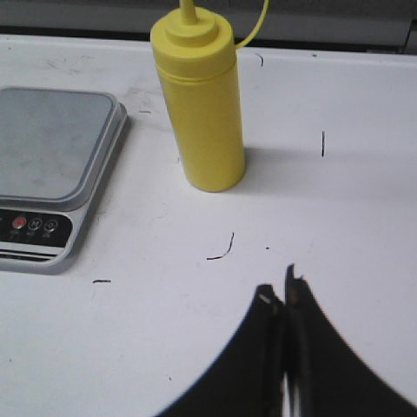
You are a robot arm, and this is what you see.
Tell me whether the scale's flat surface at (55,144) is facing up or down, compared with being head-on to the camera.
up
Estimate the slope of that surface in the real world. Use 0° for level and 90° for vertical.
2°
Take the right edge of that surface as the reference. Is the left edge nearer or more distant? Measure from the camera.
more distant
